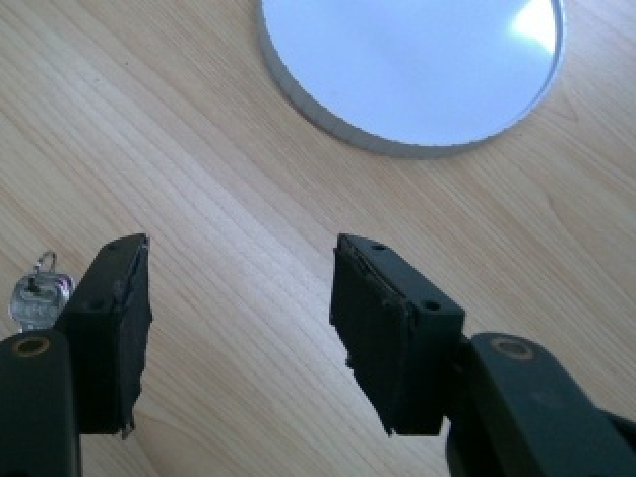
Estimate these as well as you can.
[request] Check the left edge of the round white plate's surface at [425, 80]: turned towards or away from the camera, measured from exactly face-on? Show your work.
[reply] Normal (right, down, forward): x=0.30, y=-0.25, z=-0.92
Result: Towards the camera
